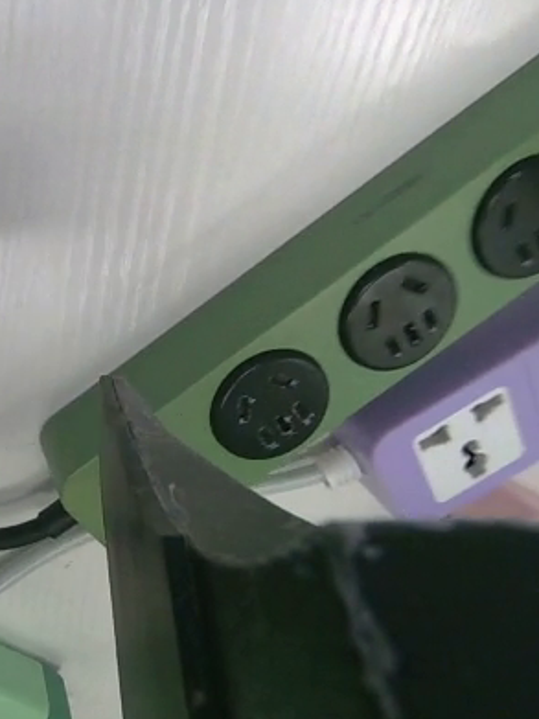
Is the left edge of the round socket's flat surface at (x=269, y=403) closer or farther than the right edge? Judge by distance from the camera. closer
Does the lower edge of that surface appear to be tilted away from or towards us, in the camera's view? away from us
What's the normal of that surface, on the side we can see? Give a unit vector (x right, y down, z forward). (0.44, 0.49, -0.75)
